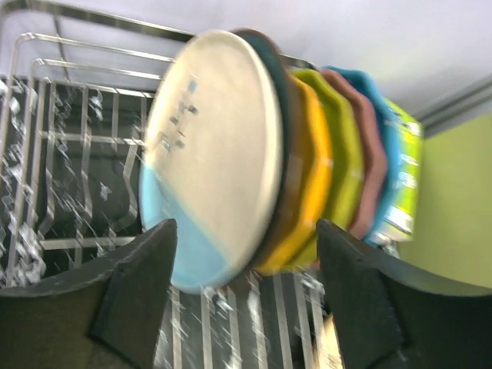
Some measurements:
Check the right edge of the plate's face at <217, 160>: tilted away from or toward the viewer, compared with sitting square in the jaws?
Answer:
toward
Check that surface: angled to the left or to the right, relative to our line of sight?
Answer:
left
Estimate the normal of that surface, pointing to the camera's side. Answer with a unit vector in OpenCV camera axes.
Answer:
(-0.77, -0.05, -0.63)
